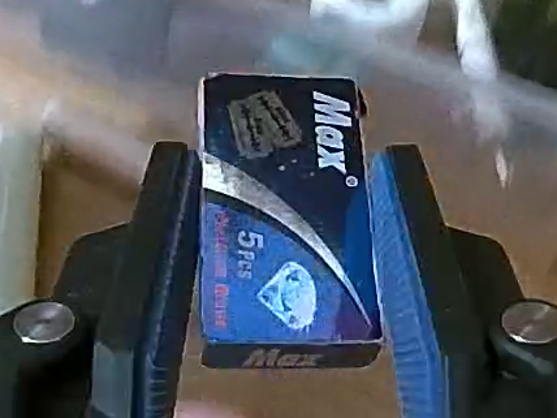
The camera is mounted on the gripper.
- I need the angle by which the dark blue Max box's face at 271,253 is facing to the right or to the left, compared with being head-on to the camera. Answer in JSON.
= {"direction": "right", "degrees": 1}
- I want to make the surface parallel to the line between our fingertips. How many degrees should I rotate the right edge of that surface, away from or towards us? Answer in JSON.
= {"turn": "towards", "degrees": 1}
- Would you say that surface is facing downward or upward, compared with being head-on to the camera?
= up
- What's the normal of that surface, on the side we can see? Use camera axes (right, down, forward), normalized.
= [0.02, -0.38, -0.92]
